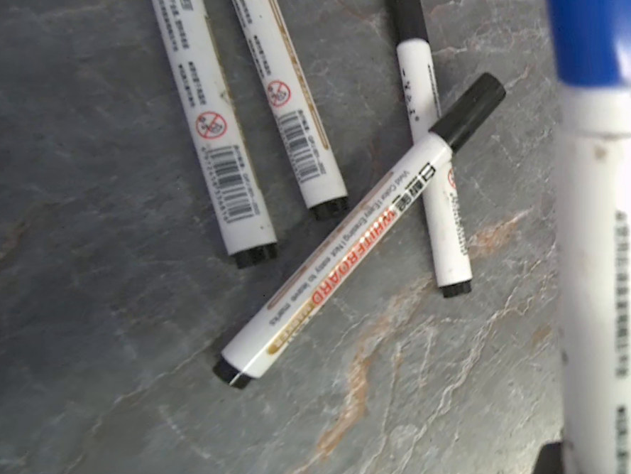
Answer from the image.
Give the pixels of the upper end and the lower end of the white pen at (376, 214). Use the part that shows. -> (498, 80) and (224, 381)
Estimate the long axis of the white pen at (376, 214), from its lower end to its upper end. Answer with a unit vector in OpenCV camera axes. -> [0.66, -0.75, -0.02]
